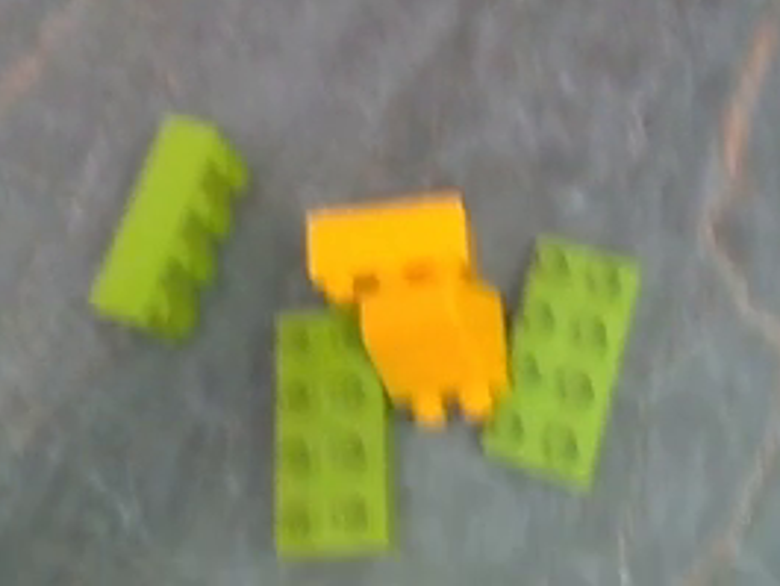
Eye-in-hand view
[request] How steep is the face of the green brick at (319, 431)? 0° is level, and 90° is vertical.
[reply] 1°.
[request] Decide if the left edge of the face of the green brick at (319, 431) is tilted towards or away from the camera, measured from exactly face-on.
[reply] Away.
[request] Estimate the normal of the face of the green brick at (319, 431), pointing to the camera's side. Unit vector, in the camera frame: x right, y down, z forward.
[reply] (-0.19, -0.23, -0.95)
